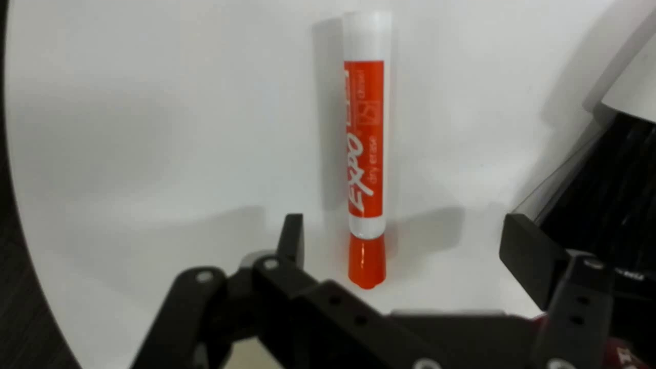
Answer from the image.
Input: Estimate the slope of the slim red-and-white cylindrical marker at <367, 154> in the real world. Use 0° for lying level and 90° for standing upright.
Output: 0°
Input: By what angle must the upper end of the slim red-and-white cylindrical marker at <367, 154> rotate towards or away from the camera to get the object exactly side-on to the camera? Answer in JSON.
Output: {"turn": "away", "degrees": 20}
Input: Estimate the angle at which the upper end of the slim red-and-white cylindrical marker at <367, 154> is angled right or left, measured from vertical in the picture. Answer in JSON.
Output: {"direction": "none", "degrees": 0}
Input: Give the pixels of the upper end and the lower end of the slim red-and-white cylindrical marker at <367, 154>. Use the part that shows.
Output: <368, 11> and <366, 288>
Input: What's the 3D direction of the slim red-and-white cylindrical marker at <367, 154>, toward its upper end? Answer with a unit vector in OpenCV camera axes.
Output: x=-0.03, y=-0.93, z=-0.37
